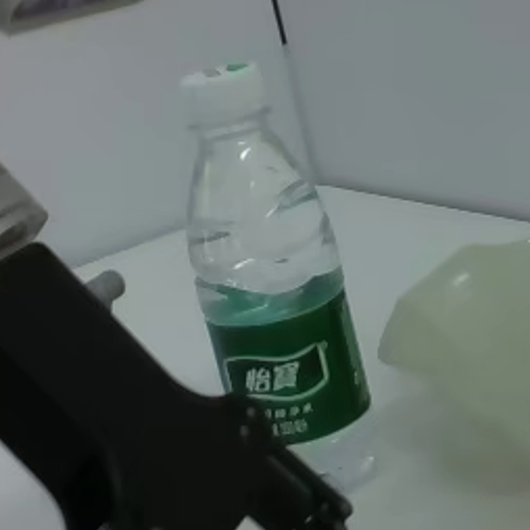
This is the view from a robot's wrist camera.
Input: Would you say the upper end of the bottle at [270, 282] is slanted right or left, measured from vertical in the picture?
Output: Left
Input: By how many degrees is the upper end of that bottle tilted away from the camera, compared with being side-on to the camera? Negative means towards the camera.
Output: -10
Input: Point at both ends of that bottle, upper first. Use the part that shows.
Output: [204, 71] and [335, 494]
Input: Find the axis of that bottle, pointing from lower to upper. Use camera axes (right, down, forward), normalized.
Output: x=-0.29, y=-0.94, z=-0.16
